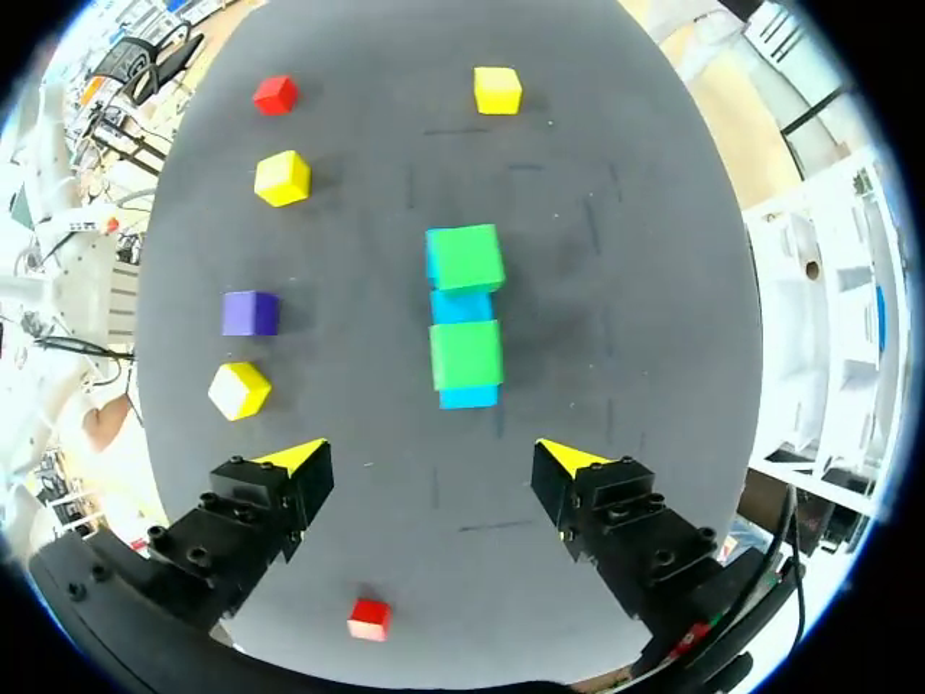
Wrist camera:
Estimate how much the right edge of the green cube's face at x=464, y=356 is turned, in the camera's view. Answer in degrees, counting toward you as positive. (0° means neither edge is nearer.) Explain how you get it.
Normal (right, down, forward): (-0.01, -0.02, -1.00)
Result: 0
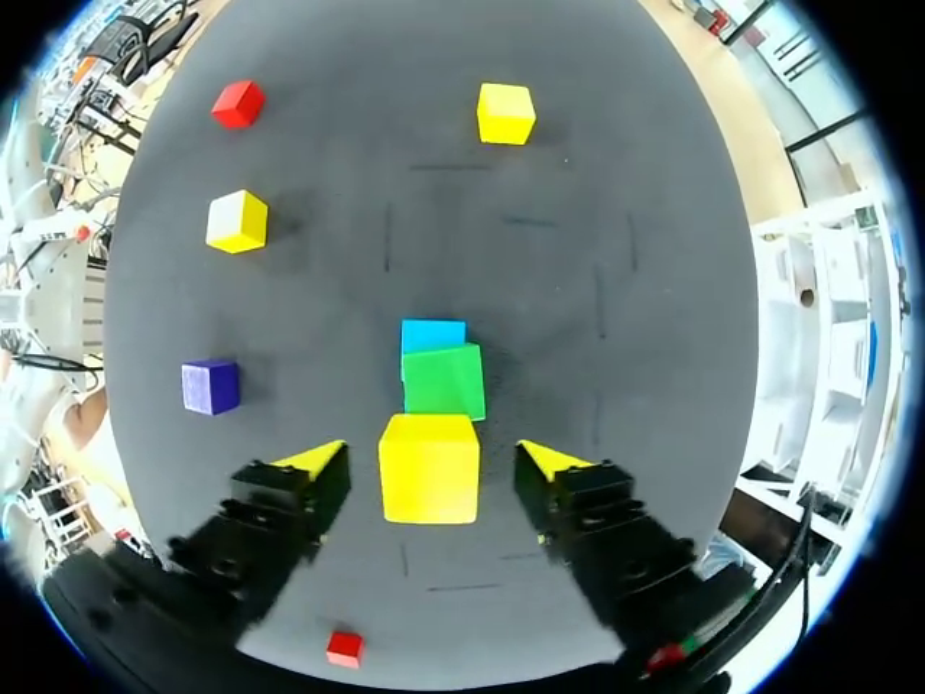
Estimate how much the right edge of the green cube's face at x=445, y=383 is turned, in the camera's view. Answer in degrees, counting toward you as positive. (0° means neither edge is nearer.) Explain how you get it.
Normal (right, down, forward): (0.07, 0.06, -1.00)
Result: -1
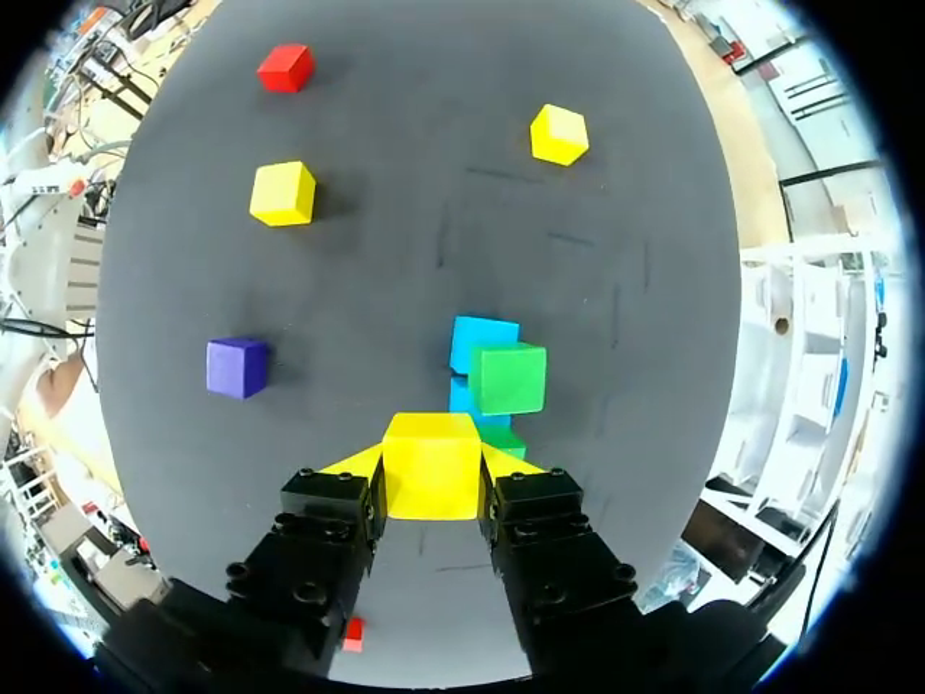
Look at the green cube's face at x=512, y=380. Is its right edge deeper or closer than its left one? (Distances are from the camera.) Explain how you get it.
Normal (right, down, forward): (0.16, 0.12, -0.98)
Result: deeper
